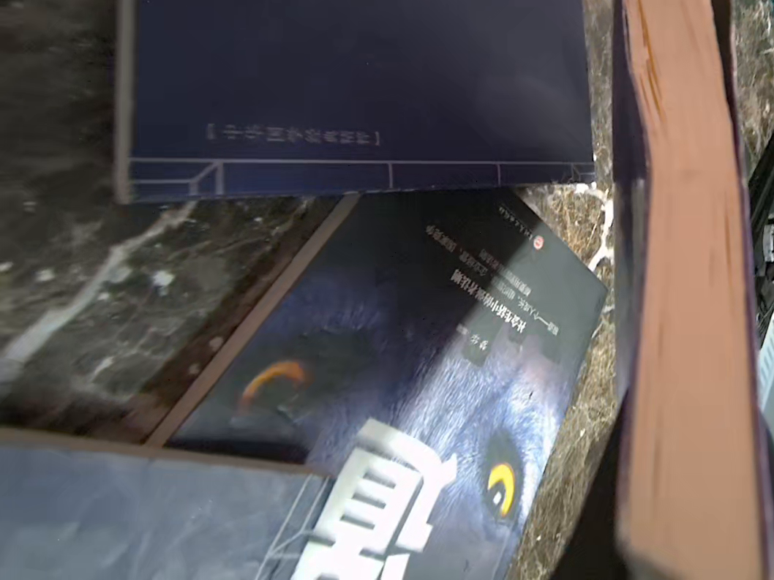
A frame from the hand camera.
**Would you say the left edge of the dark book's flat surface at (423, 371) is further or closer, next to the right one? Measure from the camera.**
Closer.

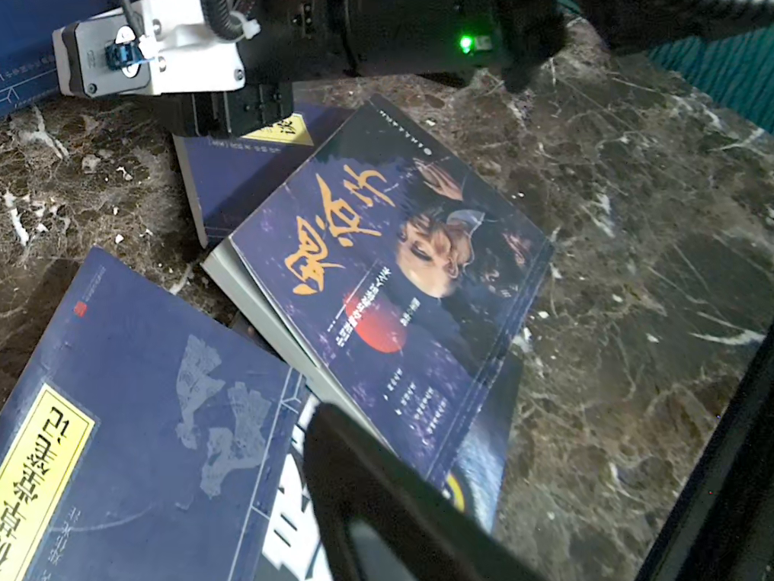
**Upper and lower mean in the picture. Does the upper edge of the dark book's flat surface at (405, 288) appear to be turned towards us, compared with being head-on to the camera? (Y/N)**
N

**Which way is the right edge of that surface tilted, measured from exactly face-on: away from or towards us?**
Away.

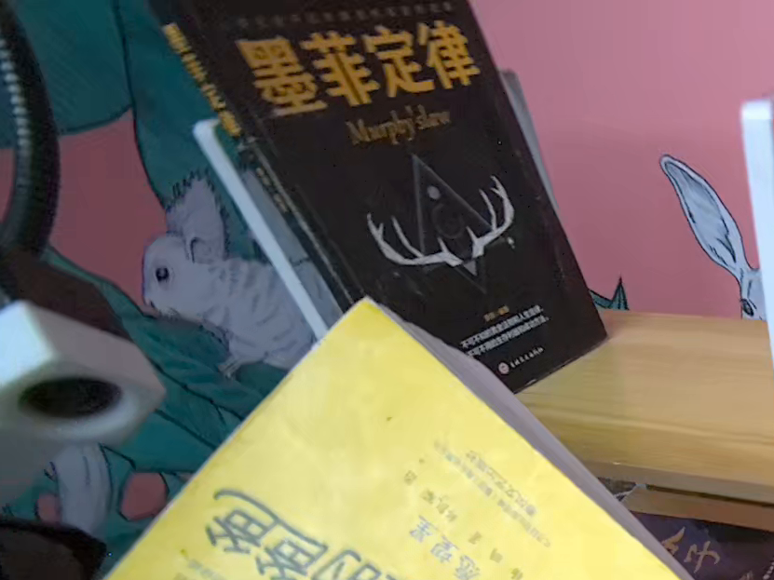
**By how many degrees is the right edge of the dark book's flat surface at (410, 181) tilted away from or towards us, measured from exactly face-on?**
Away by 31 degrees.

